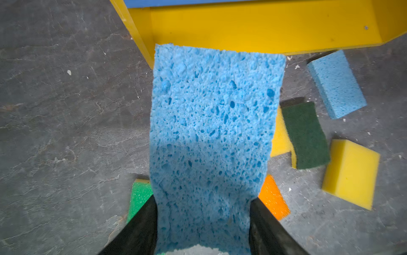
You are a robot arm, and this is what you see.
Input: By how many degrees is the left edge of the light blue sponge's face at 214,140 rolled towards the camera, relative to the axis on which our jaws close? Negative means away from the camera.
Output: 1
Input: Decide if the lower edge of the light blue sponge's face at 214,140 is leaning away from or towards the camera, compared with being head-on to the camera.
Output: away from the camera
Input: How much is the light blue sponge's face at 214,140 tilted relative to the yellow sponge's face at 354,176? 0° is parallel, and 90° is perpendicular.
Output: 10°
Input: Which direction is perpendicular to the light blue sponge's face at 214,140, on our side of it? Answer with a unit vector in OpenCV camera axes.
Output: x=0.03, y=0.09, z=-1.00
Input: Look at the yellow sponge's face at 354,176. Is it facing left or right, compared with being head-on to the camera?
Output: right
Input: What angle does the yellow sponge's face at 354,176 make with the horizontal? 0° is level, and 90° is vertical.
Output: 0°
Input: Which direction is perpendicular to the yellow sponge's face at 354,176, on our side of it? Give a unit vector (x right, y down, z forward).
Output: x=0.07, y=-0.08, z=-0.99
